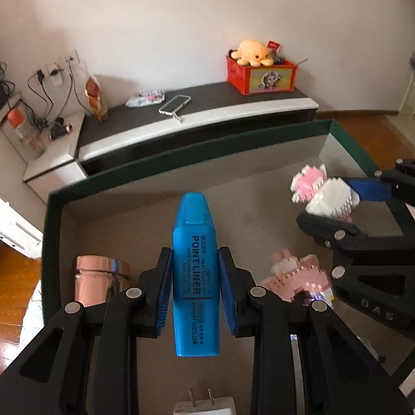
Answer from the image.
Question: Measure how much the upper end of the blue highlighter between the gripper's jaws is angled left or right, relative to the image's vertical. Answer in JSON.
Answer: {"direction": "left", "degrees": 4}

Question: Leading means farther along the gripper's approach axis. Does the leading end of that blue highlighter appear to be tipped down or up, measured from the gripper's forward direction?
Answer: Up.

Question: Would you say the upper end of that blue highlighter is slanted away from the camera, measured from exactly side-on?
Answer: Yes.

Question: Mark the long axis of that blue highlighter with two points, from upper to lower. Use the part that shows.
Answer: [191, 192] and [201, 357]

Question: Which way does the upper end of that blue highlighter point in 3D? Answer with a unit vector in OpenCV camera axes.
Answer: x=-0.09, y=-0.88, z=0.46

